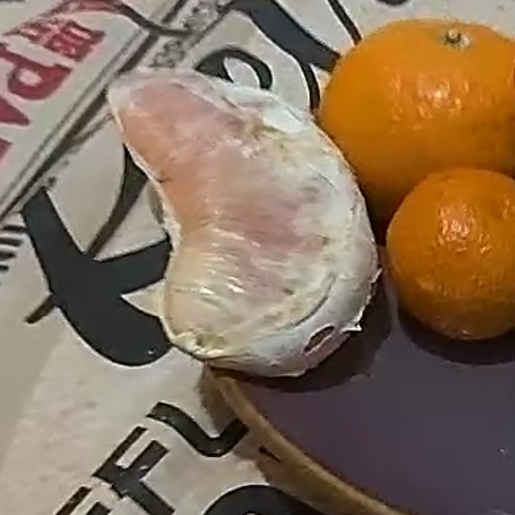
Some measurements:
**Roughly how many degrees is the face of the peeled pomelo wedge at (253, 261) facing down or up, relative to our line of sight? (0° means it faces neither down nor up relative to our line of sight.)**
Up by 47°

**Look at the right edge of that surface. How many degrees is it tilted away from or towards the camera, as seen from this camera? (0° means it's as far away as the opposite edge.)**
Towards the camera by 9°

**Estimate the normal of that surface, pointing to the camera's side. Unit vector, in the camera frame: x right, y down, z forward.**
(-0.10, -0.73, -0.68)

